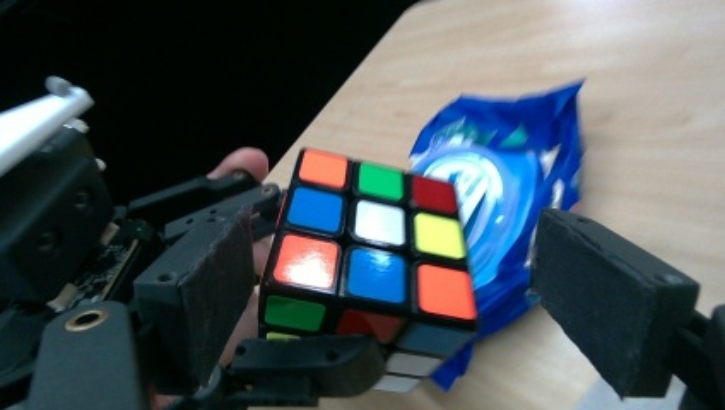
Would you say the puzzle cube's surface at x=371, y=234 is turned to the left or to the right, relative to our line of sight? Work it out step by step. Normal (right, down, forward): (0.22, -0.66, -0.72)
Result: to the right
